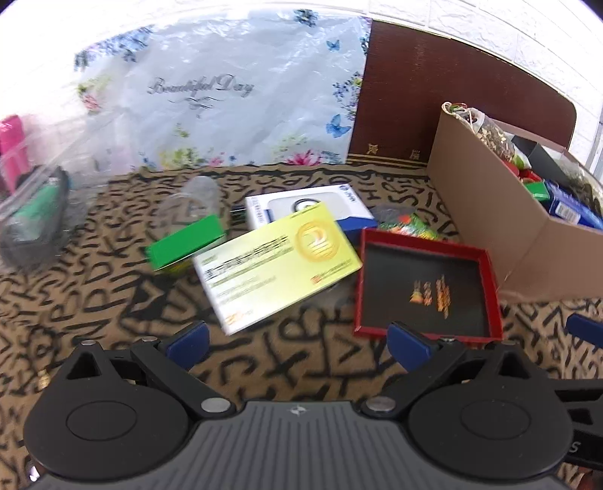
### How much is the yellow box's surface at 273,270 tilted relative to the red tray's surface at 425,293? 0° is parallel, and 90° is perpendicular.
23 degrees.

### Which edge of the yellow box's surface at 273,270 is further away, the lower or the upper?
Upper.

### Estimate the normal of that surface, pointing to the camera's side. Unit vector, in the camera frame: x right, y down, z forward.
x=0.20, y=-0.30, z=-0.93

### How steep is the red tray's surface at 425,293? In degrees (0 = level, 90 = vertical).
10 degrees.

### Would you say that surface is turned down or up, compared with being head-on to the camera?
Up.

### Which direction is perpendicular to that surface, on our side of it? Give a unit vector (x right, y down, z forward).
x=0.02, y=-0.61, z=-0.79

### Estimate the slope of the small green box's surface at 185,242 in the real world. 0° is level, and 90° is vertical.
28 degrees.

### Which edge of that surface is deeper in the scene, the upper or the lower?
Upper.

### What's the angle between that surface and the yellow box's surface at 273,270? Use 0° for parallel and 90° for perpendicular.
8 degrees.

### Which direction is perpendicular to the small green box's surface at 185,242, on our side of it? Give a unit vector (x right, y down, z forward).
x=0.06, y=-0.34, z=-0.94

